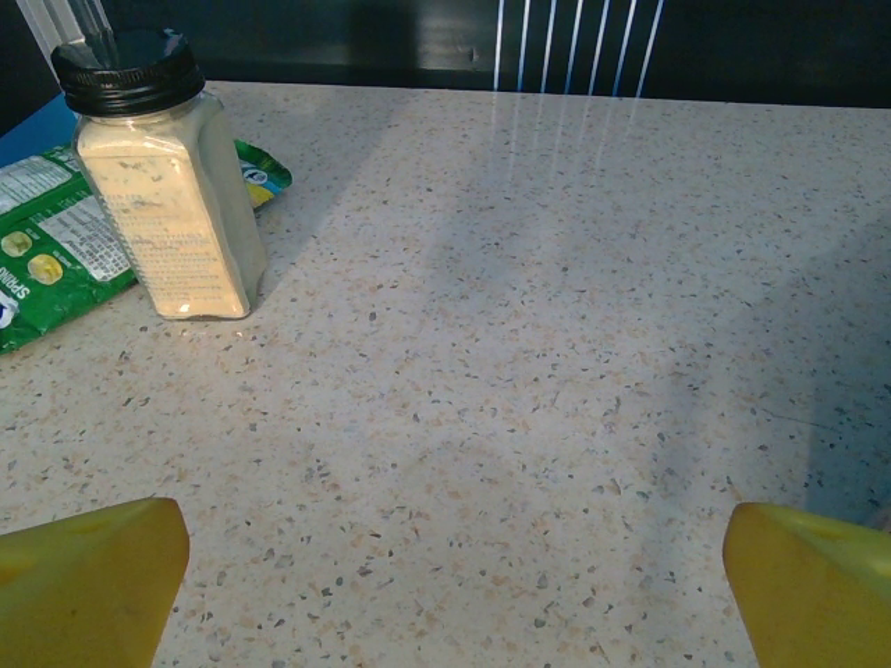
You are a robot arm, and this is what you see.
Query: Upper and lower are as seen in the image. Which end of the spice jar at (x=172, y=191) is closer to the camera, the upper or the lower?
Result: Upper.
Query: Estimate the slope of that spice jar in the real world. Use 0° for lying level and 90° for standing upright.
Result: 88 deg.
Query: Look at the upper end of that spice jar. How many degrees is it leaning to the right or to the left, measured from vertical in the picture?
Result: Left by 22 deg.
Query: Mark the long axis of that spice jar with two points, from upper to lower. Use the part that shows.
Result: (x=107, y=33) and (x=225, y=322)
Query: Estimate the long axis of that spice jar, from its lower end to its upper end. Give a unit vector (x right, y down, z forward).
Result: (-0.01, -0.71, -0.70)
